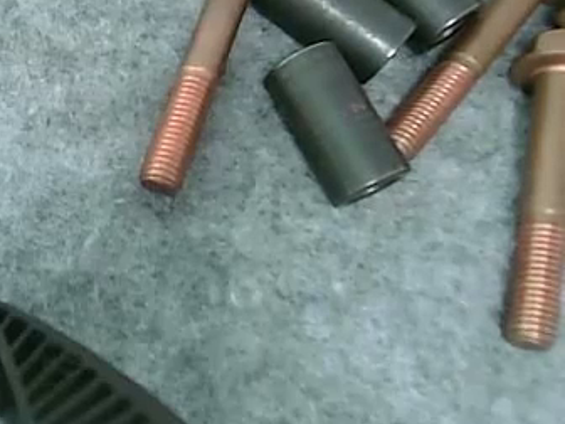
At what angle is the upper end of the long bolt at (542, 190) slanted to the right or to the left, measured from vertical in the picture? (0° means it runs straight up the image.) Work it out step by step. Ends: upper (548, 30); lower (535, 349)
Result: 2° to the right
